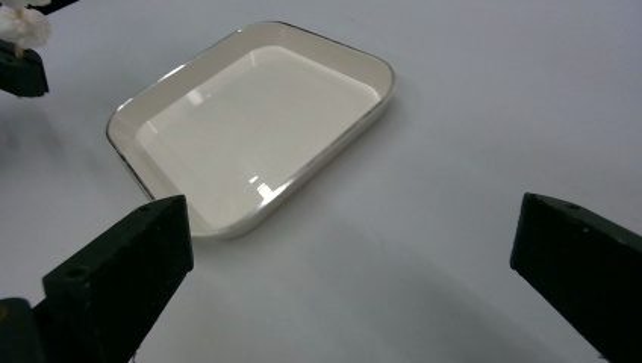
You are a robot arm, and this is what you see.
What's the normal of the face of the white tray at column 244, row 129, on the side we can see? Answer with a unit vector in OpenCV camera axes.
[-0.20, -0.60, -0.78]
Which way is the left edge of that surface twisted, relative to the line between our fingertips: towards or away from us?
away
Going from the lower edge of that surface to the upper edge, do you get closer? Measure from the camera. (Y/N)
N
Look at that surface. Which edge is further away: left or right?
left
